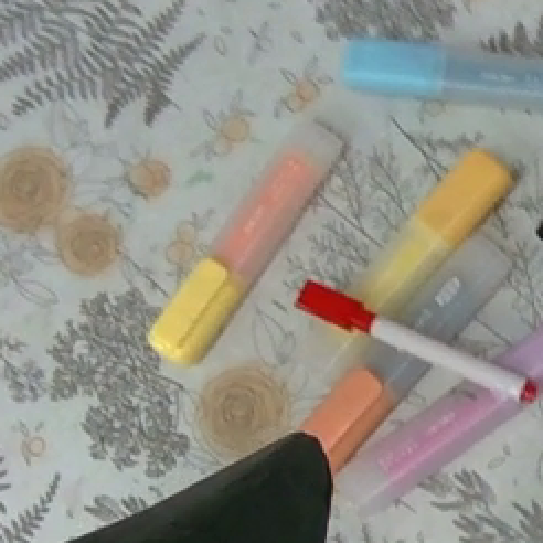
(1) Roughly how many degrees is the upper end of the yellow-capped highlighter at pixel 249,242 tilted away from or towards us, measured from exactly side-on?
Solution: 3 degrees away
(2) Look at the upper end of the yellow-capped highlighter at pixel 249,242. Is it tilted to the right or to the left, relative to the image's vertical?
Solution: Right
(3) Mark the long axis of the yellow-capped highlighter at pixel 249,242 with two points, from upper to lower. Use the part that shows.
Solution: 329,131 and 166,357
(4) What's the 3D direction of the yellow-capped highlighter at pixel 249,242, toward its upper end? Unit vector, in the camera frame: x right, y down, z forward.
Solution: (0.56, -0.82, 0.03)
